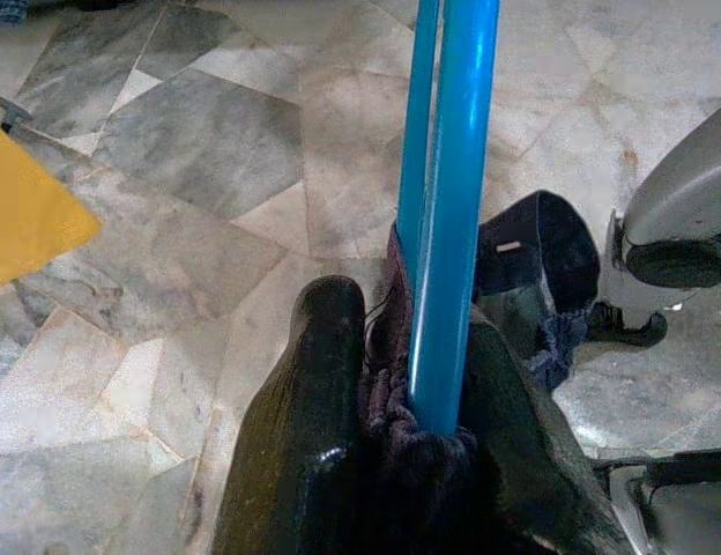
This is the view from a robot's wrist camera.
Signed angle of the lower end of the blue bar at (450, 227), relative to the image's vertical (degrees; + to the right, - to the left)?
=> -6
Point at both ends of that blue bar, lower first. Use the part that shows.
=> (427, 432) and (476, 0)
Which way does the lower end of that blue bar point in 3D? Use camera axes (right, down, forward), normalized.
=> (-0.11, 0.99, 0.00)
